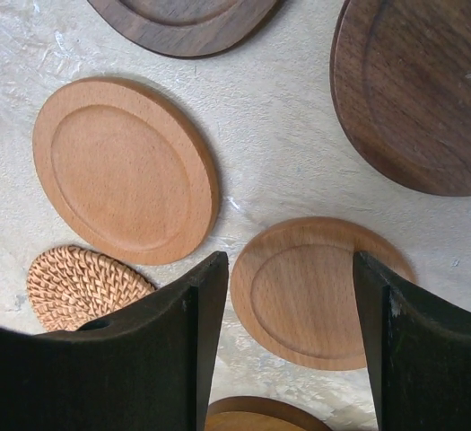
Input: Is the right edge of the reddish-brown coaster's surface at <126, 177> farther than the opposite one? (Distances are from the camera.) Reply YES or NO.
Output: NO
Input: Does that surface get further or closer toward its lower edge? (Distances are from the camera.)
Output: further
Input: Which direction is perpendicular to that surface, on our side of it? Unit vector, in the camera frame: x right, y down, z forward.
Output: [-0.34, 0.45, -0.82]
